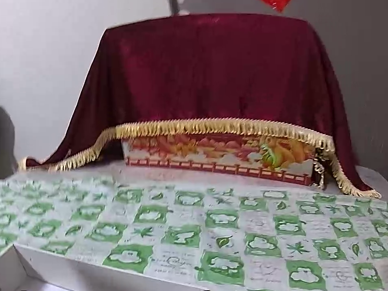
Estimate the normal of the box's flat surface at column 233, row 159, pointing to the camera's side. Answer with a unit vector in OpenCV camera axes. (-0.22, 0.28, -0.93)
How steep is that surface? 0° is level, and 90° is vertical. 89 degrees
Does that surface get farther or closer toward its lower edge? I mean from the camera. farther
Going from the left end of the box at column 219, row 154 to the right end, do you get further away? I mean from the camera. no
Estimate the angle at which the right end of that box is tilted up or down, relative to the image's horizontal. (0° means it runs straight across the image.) down by 4 degrees
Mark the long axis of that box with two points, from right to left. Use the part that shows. column 314, row 164 and column 122, row 152
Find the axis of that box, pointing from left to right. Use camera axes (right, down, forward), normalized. (0.97, 0.01, -0.22)
